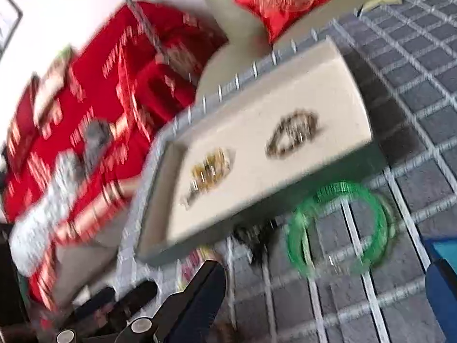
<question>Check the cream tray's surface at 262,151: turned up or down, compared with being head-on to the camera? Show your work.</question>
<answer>Normal (right, down, forward): [-0.66, -0.56, -0.51]
Result: Up.</answer>
